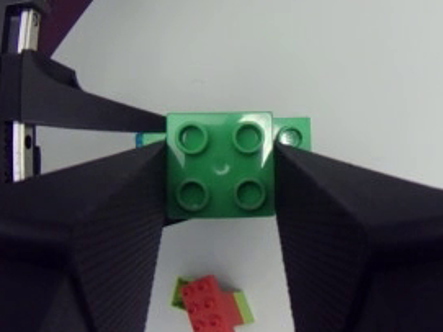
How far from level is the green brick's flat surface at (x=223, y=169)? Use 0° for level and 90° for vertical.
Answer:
40 degrees
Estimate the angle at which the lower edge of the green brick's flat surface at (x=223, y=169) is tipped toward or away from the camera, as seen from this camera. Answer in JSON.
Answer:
{"direction": "away", "degrees": 8}
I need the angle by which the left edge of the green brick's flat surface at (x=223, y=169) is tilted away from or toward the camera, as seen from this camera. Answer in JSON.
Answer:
{"direction": "none", "degrees": 0}
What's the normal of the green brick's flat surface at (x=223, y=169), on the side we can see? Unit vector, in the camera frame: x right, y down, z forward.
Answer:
(0.00, 0.13, -0.99)
